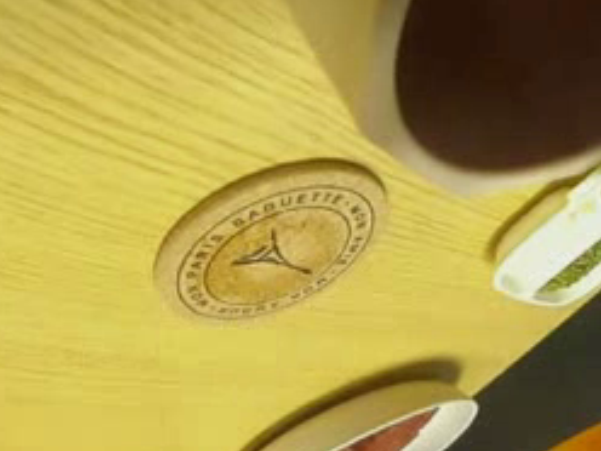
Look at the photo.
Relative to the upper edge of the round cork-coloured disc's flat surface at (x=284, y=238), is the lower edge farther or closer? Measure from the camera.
Farther
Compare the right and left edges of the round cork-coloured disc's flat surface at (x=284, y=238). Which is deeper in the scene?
Right
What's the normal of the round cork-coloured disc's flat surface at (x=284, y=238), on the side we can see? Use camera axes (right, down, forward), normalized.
(0.45, 0.73, -0.52)
